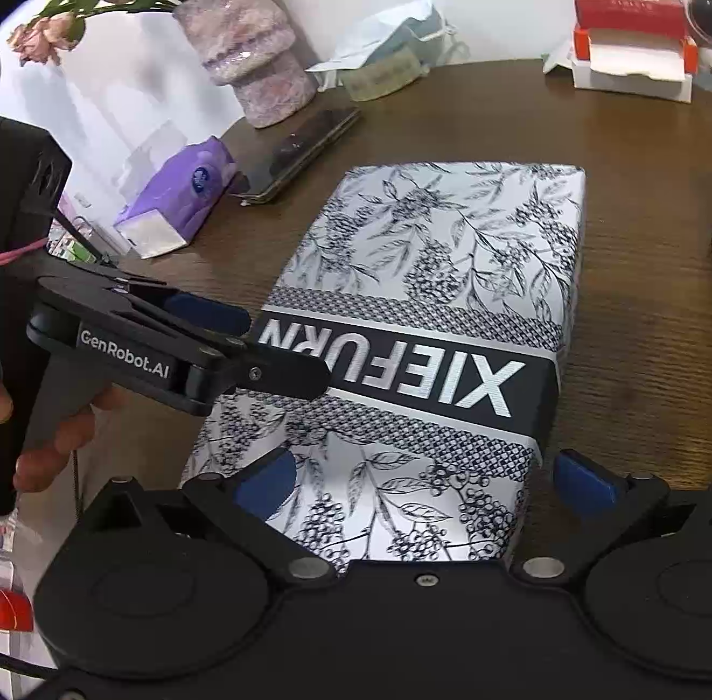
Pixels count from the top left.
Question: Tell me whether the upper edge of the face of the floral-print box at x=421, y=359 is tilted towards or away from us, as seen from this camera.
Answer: Away from us

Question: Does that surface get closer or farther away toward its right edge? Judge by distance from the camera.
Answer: Closer

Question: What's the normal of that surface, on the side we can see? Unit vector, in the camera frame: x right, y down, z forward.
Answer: x=-0.42, y=-0.48, z=-0.77

